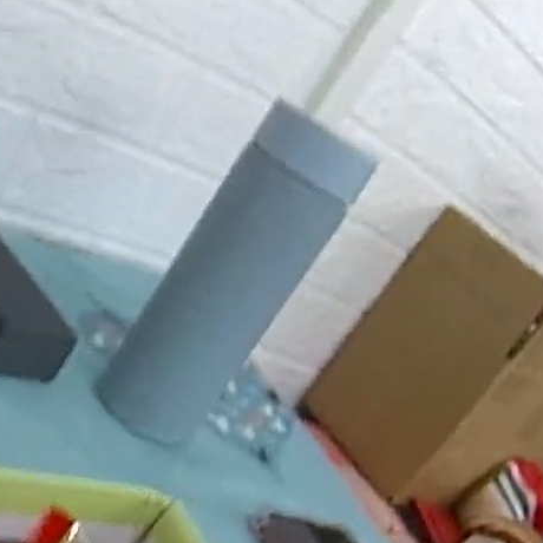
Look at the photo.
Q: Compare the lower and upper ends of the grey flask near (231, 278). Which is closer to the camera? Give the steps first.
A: Ends: lower (131, 431); upper (330, 126)
Axis, upper to lower (right, down, forward): [-0.55, 0.81, 0.20]
Result: Upper.
